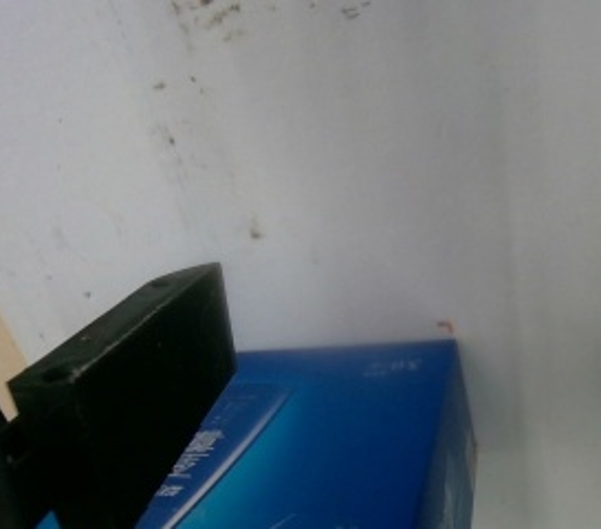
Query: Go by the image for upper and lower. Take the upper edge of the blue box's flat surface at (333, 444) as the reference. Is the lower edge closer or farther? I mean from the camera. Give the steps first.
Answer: Normal (right, down, forward): x=-0.23, y=-0.93, z=-0.29
Result: Closer
